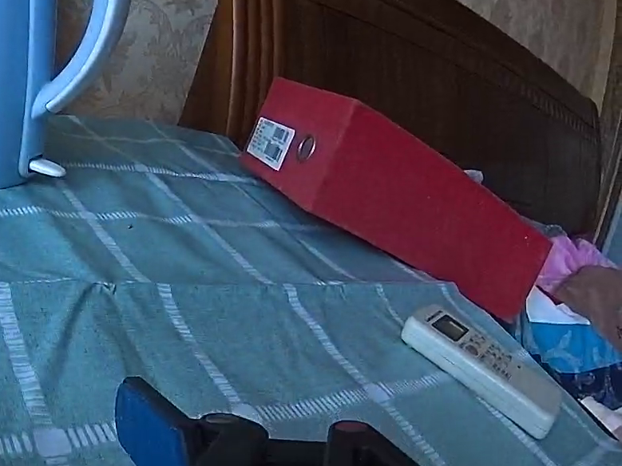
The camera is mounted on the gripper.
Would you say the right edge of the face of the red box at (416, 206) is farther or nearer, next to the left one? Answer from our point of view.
Farther.

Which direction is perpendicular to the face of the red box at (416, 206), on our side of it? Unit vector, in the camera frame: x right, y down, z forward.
[0.36, 0.39, -0.85]

